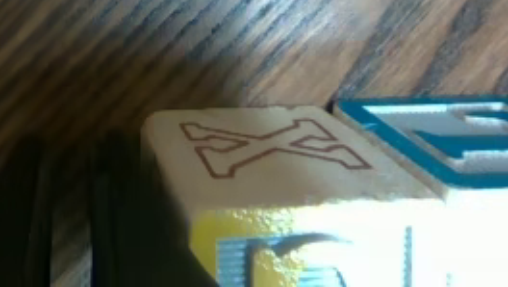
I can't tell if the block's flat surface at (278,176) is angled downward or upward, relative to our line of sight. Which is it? Up
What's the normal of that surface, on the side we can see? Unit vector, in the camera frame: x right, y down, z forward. (0.04, -0.89, -0.46)
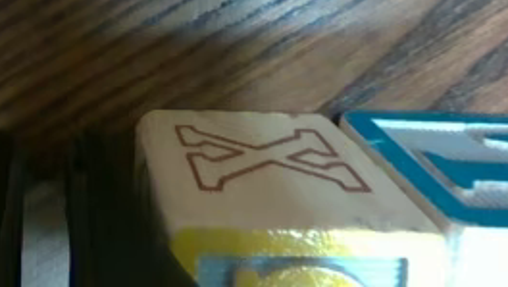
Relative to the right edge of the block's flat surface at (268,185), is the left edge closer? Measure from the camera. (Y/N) Y
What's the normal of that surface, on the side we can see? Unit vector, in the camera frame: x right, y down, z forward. (0.14, -0.83, -0.54)
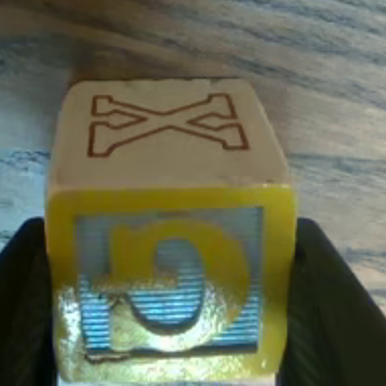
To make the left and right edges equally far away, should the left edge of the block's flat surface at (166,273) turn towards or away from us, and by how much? Turn it 4 deg away from us
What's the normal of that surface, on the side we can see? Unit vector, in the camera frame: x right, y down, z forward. (0.10, 0.46, -0.88)
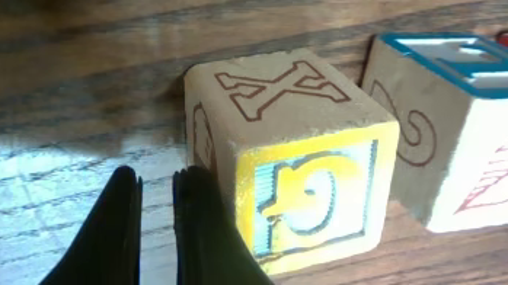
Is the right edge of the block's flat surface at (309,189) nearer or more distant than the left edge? More distant
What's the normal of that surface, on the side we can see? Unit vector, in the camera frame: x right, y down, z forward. (0.38, 0.51, -0.77)
